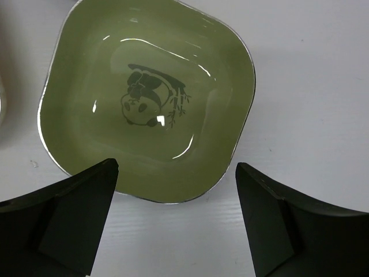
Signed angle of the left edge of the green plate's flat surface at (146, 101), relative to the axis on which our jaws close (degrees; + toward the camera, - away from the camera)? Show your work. Normal (right, down, forward): [0.20, 0.15, -0.97]
Line between the fingertips: [1.00, 0.01, -0.01]
Result: 12
